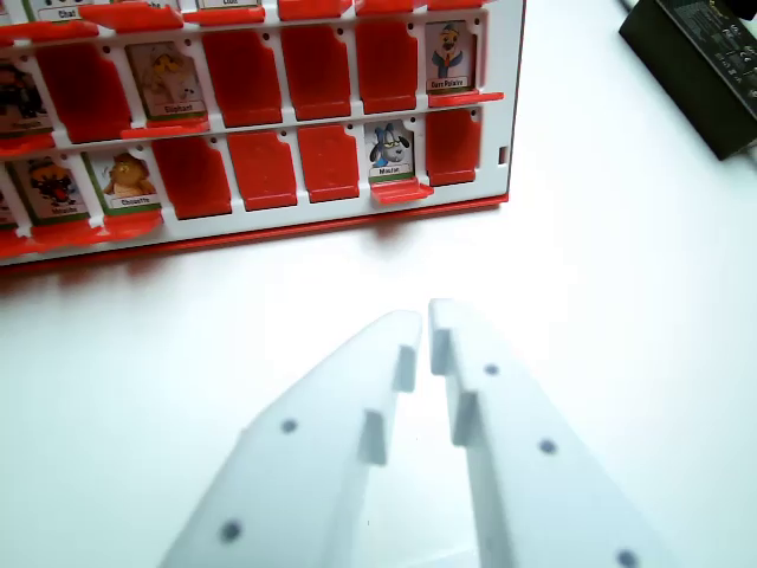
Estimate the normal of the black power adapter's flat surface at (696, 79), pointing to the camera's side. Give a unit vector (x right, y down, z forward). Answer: [-0.89, 0.39, -0.24]
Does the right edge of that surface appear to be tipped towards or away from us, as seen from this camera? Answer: Towards us
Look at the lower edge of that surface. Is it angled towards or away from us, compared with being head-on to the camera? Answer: Away from us
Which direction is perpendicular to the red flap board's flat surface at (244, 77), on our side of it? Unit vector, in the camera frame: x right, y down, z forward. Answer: [0.17, 0.48, -0.86]
